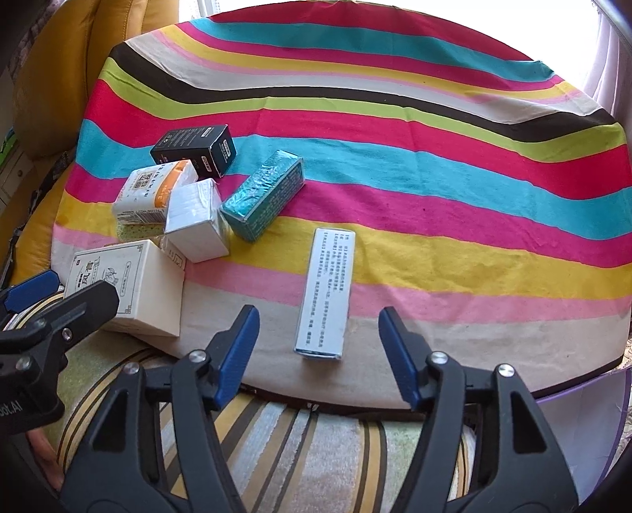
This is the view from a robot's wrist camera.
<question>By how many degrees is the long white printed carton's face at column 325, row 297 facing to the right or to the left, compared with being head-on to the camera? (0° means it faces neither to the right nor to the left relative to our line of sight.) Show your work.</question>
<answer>Normal (right, down, forward): [-0.04, -0.45, -0.89]
Result: left by 1°</answer>
